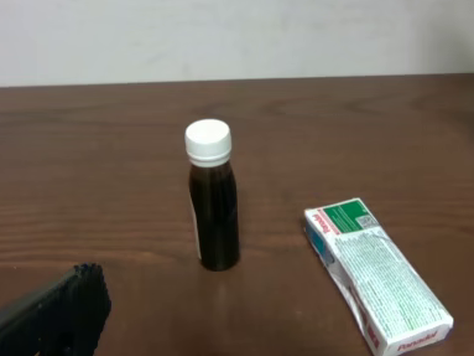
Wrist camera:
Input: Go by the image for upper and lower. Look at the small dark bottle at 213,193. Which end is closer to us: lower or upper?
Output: Upper
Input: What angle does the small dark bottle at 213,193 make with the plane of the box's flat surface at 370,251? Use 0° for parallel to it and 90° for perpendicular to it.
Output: 83°
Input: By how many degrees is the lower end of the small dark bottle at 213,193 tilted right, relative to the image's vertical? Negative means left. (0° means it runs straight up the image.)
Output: 7
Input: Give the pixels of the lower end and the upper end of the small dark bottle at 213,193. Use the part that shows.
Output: 223,270 and 204,119
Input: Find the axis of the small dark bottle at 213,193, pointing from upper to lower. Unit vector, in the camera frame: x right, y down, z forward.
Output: x=0.08, y=0.85, z=0.52
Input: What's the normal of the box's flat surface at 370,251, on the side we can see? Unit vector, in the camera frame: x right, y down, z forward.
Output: x=-0.05, y=-0.79, z=-0.61
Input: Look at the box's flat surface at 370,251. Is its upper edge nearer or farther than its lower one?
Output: Farther
